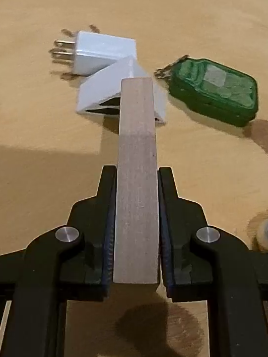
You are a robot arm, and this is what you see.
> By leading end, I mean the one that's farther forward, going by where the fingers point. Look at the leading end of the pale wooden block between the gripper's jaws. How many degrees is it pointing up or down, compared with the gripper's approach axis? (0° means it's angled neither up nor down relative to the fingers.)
up by 30 deg
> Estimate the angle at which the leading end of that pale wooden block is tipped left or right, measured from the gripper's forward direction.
right by 1 deg
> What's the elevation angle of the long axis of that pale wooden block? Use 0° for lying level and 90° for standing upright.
1 deg
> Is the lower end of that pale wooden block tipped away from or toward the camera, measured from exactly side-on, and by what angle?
toward by 33 deg
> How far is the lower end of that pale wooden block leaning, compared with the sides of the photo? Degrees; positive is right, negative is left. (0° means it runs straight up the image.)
0
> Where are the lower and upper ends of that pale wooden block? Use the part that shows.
(136, 284) and (137, 76)
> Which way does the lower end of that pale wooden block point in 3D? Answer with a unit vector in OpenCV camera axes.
[-0.01, 0.87, -0.49]
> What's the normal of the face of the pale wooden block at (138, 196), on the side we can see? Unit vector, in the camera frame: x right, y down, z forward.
[-0.10, -0.49, -0.87]
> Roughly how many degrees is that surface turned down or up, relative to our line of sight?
up by 26 deg
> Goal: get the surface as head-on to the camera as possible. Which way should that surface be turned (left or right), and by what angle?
turn it right by 6 deg
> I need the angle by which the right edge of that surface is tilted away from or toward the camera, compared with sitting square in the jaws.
toward by 6 deg
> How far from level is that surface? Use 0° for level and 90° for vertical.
17 deg
